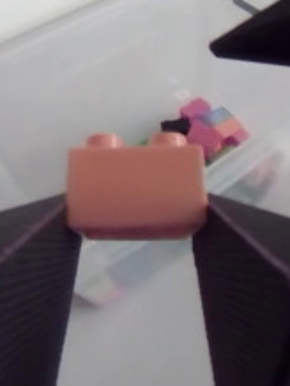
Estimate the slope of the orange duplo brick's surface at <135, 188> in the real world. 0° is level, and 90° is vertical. 29°
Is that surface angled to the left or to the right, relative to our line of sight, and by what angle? To the left by 2°
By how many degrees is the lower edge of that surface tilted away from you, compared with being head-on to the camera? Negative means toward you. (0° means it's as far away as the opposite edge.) -2
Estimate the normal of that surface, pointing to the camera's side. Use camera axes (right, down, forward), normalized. [-0.01, -0.03, -1.00]
